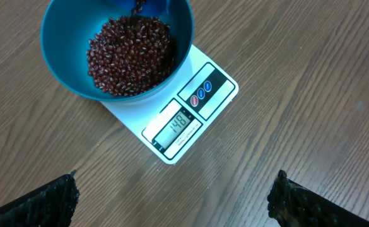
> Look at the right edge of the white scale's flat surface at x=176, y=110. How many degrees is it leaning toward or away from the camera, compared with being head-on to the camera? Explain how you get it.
Normal (right, down, forward): x=0.07, y=-0.14, z=-0.99
Result: away by 2 deg
